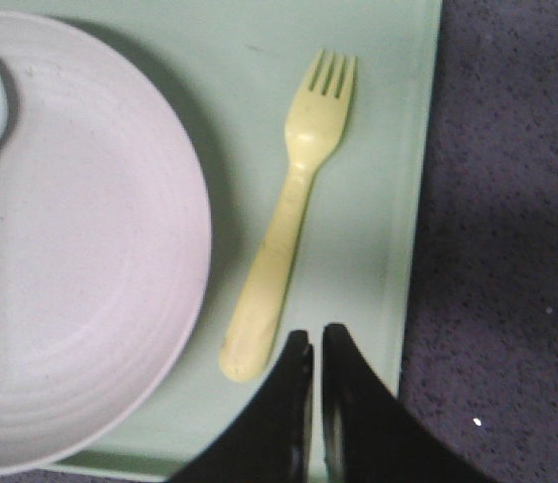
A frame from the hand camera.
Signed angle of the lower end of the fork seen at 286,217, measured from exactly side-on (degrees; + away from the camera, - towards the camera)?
-3

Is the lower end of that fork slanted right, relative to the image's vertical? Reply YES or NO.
NO

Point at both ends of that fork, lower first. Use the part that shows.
237,381 and 335,51

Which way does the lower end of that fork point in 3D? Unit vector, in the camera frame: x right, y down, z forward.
[-0.28, 0.96, 0.00]

